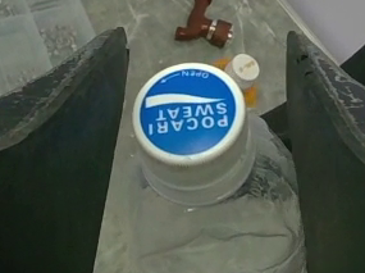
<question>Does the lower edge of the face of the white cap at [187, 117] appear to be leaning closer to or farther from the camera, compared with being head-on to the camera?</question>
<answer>Closer</answer>
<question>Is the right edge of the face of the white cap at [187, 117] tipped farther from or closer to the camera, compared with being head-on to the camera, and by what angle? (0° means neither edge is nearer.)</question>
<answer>Closer by 8°</answer>
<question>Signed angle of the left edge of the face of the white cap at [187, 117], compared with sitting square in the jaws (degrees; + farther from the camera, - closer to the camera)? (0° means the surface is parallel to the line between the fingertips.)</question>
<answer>4</answer>
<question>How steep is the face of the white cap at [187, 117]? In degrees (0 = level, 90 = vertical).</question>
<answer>29°</answer>
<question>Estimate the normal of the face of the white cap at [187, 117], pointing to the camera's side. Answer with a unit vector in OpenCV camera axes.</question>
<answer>[-0.13, -0.38, -0.91]</answer>
